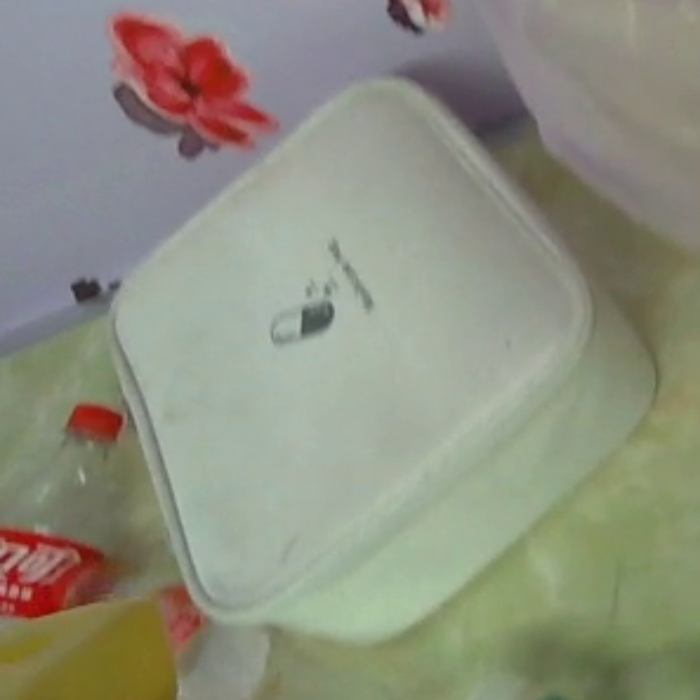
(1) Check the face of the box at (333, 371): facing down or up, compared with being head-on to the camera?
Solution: up
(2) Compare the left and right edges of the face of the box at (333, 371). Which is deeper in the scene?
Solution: the left edge
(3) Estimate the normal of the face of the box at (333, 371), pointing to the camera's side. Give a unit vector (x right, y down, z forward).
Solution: [-0.57, -0.42, -0.71]
